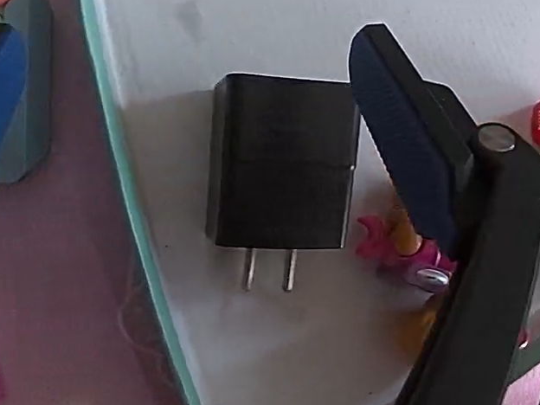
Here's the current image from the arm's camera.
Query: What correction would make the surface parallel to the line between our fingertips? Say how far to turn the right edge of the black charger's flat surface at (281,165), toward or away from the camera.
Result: turn it 3 degrees toward the camera
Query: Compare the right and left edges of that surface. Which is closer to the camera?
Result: left
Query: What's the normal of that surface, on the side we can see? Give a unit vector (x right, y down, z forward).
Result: [0.23, 0.14, -0.96]
